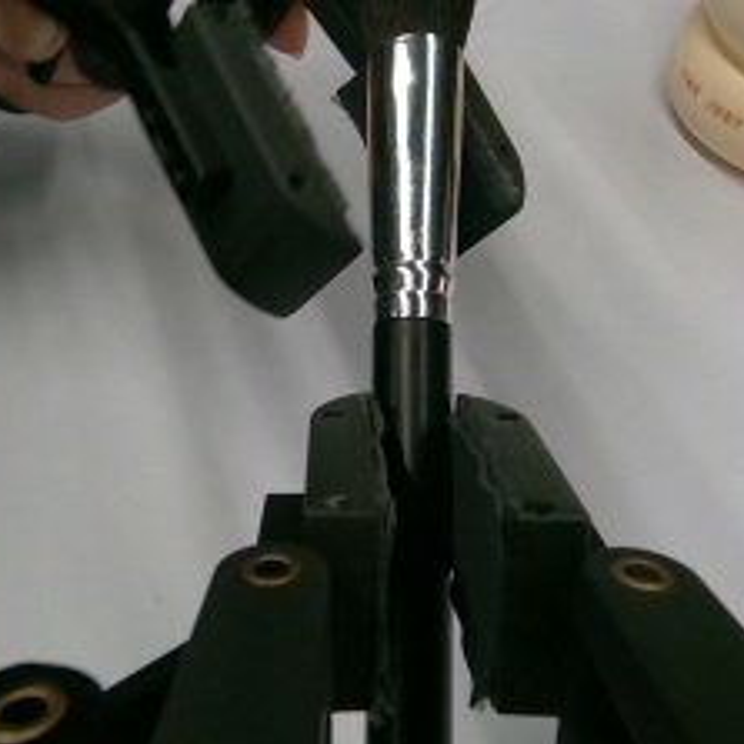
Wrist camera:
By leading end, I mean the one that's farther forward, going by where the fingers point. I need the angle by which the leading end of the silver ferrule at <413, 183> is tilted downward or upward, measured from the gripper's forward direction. Up by 60°.
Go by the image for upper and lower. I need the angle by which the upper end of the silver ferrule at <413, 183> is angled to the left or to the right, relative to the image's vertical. Right by 1°.
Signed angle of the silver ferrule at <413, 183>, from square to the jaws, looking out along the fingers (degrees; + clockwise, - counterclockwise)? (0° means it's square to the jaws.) 2
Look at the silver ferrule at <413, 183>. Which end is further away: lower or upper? Upper.
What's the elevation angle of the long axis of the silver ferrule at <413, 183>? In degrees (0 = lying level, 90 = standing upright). 19°.
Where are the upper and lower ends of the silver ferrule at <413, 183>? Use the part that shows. <415, 34> and <410, 318>
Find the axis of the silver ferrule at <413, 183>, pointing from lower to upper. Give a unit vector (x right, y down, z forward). x=0.03, y=-0.97, z=0.25
